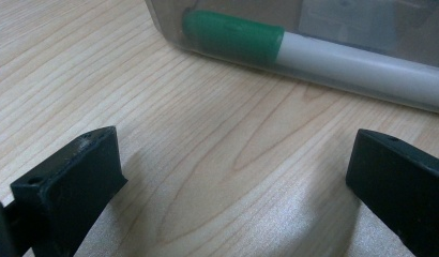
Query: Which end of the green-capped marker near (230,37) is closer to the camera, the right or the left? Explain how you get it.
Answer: Ends: right (278,50); left (181,24)
Axis, left to right (right, down, forward): x=0.95, y=0.31, z=-0.09
Result: the right end
